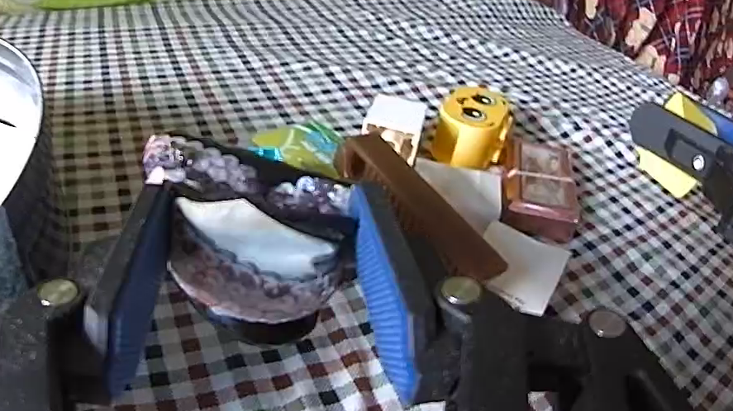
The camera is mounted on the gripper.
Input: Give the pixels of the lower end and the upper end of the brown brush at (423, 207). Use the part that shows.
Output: (495, 280) and (350, 134)
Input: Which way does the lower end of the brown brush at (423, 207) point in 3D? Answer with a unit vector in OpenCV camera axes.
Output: x=0.51, y=0.58, z=-0.63
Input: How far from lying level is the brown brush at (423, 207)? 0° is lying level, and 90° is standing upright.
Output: 1°.
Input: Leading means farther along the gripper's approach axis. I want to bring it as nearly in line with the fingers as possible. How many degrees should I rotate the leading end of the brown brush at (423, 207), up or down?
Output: Turn it 8° down.
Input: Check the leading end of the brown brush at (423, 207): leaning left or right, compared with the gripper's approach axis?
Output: Left.
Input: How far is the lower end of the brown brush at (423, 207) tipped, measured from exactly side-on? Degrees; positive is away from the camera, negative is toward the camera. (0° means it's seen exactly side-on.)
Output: -36
